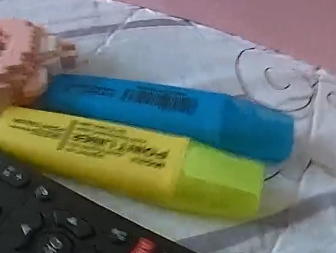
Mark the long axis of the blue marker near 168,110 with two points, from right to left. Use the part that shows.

294,140 and 41,85

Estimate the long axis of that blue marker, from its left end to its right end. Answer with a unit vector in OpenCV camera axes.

x=0.96, y=0.21, z=-0.16

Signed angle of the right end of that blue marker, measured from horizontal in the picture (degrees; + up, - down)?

-12

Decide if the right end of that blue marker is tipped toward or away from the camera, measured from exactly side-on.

Toward

